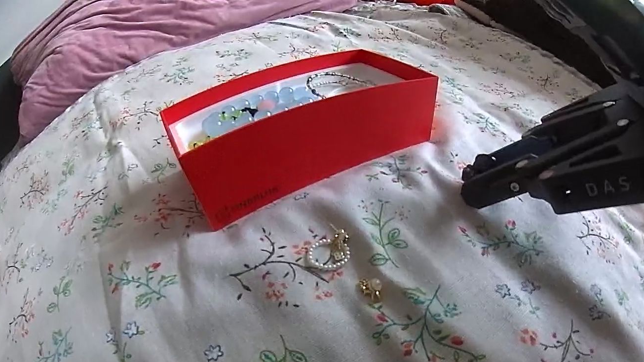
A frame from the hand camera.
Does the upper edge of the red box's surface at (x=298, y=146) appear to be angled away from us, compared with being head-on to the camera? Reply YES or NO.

NO

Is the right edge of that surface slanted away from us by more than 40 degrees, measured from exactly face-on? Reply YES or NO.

NO

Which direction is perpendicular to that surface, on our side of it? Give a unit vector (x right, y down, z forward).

(0.51, 0.48, -0.72)

